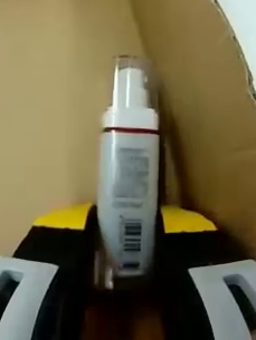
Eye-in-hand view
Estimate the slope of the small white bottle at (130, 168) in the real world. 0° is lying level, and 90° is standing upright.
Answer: 6 degrees.
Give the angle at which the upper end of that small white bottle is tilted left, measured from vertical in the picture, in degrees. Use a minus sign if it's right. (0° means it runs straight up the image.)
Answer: -1
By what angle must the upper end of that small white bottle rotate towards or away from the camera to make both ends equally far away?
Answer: Turn it 9 degrees towards the camera.
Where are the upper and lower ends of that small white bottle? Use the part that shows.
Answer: (132, 56) and (126, 278)
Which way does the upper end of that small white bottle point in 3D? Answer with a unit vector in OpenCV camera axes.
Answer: [0.03, -0.99, 0.12]
